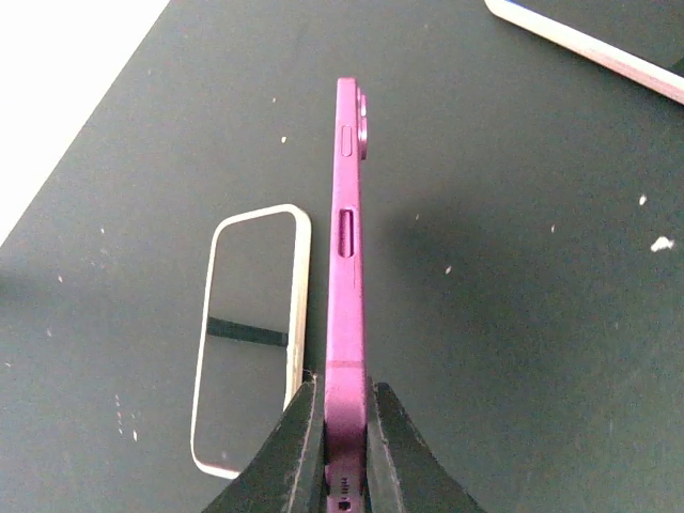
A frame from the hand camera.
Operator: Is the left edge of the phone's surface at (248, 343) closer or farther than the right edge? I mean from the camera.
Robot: farther
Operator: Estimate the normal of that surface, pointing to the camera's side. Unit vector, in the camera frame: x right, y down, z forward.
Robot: (-0.56, -0.23, -0.80)
